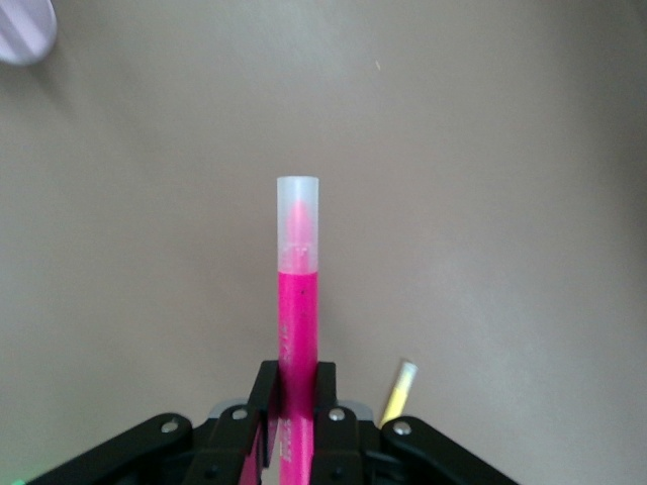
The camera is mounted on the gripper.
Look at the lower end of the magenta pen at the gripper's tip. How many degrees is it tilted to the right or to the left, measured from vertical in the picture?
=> 0°
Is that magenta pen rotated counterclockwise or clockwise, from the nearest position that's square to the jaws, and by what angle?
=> 1° CW
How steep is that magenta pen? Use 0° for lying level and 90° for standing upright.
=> 11°
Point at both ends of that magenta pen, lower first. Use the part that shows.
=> (297, 484) and (298, 177)
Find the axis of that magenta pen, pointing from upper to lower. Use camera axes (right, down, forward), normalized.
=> [-0.01, 1.00, 0.06]
